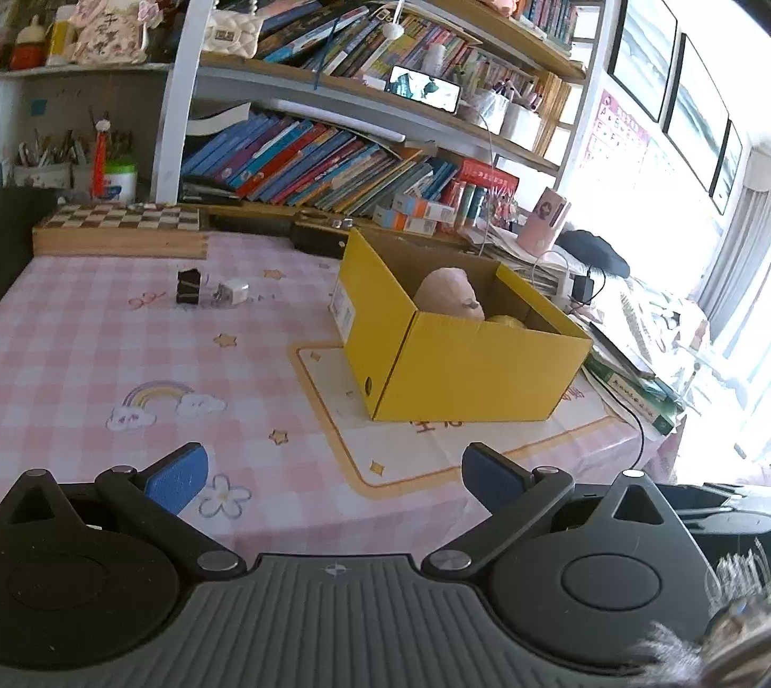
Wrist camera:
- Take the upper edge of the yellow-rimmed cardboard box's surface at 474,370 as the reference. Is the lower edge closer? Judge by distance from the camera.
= no
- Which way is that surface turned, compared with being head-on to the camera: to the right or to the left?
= to the right
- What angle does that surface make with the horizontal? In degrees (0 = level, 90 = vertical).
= 89 deg
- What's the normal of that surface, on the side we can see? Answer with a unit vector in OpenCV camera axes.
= [0.28, 0.57, -0.77]
